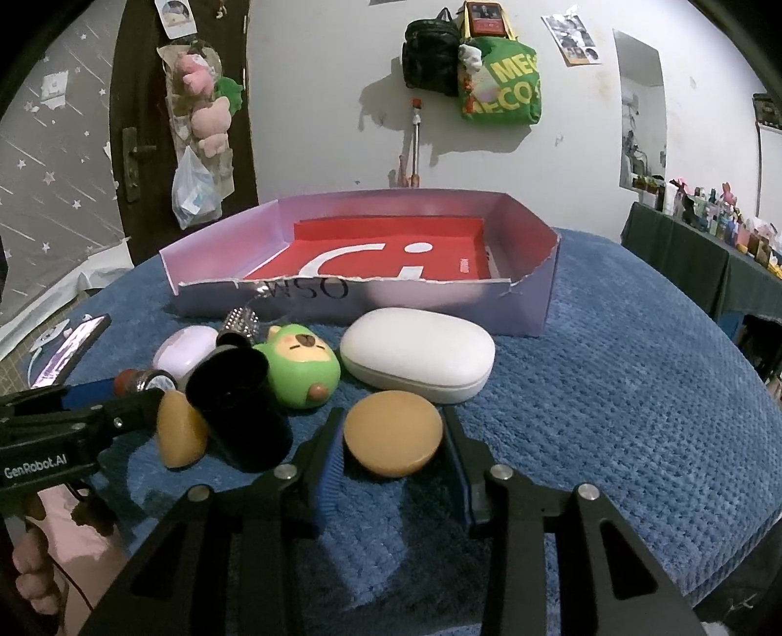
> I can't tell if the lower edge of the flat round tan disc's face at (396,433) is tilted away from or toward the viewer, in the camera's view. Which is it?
toward
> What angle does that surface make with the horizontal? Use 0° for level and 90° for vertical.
9°
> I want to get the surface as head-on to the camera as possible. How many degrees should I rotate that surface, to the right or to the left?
turn it right by 7°
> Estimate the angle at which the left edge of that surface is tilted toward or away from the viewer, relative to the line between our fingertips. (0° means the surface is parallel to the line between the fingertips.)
away by 7°
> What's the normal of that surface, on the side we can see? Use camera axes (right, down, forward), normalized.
[-0.12, -0.78, -0.62]
